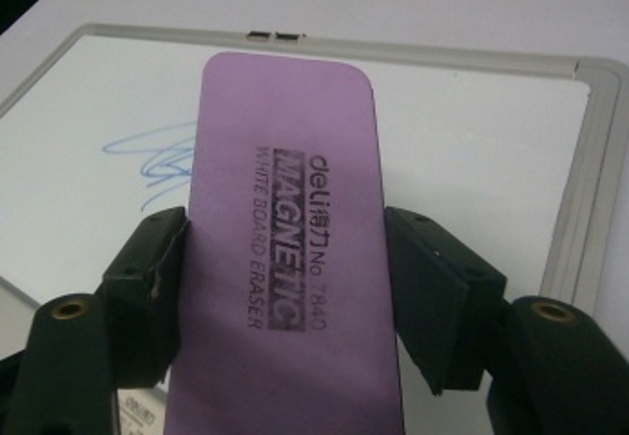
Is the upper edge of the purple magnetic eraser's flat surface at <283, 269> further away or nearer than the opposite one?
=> further away
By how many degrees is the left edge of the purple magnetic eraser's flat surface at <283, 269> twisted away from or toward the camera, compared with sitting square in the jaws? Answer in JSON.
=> {"direction": "toward", "degrees": 1}
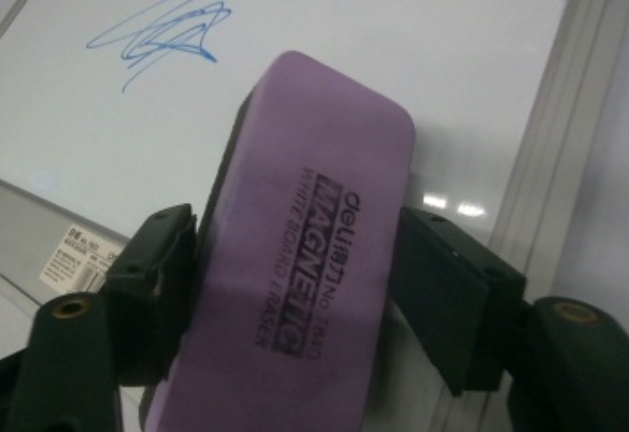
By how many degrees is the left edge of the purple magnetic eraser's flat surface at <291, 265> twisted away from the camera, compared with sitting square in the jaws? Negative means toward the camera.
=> -14
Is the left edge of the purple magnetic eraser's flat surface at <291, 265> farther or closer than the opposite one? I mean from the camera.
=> closer
